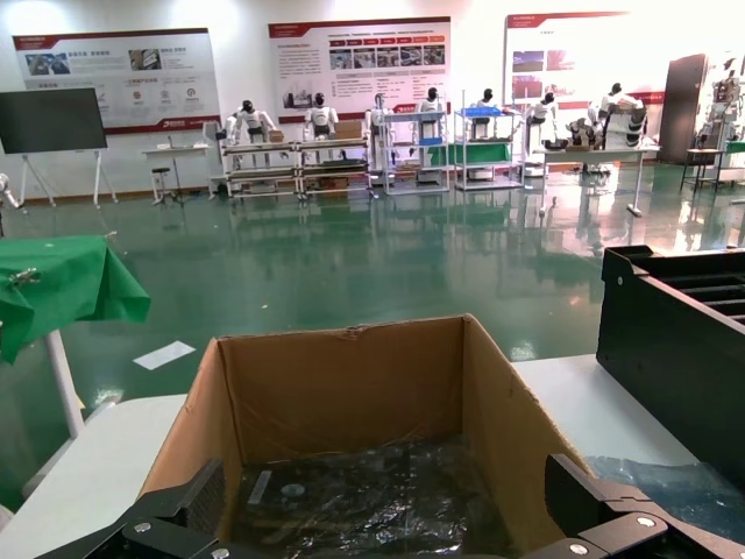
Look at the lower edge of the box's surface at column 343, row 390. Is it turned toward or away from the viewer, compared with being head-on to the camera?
Away from the viewer.

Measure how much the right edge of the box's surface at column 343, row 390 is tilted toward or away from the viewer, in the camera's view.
Away from the viewer by 4 degrees.

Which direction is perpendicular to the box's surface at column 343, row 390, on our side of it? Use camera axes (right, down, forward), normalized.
[0.11, 0.32, -0.94]

